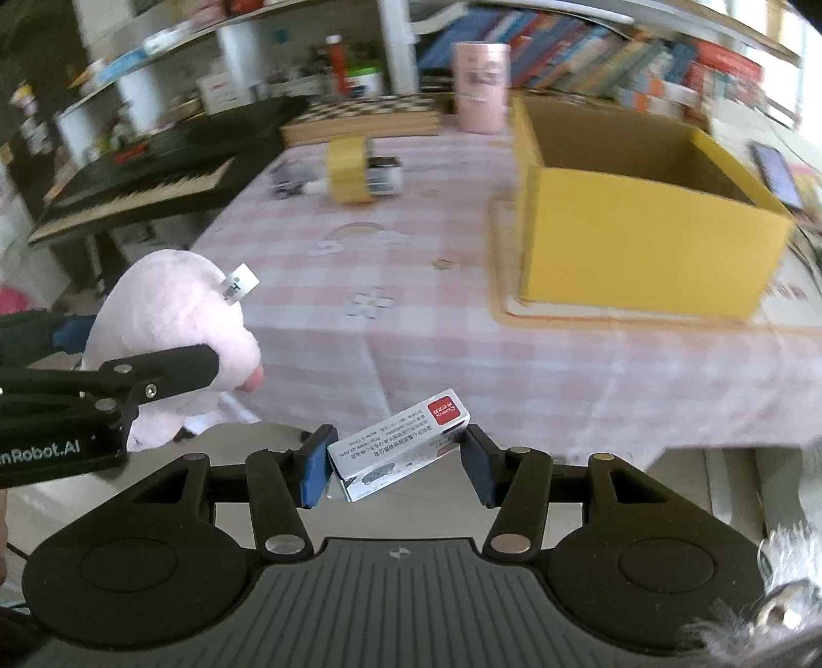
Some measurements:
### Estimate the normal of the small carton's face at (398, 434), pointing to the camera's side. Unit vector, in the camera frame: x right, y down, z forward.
(0.05, -0.64, -0.77)

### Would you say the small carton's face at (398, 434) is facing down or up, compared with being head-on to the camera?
up

